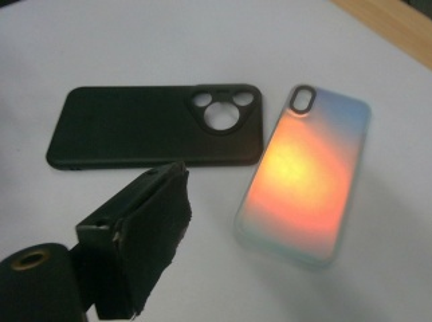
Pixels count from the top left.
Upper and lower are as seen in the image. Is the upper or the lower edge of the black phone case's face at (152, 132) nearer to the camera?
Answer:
lower
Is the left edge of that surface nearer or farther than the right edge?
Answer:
farther
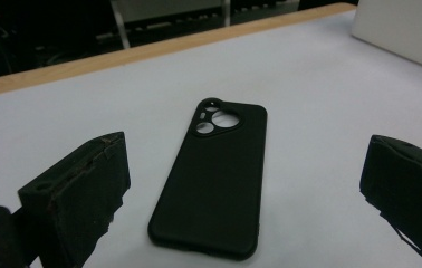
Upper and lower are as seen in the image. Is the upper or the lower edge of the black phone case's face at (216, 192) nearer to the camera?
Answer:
lower
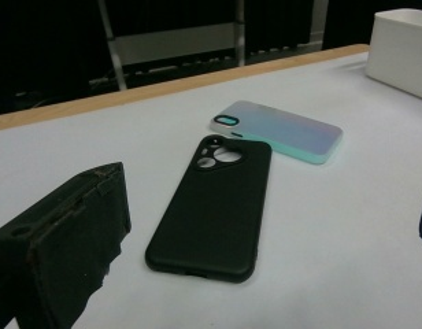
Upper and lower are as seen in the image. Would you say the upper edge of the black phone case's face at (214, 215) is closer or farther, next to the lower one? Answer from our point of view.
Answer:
farther
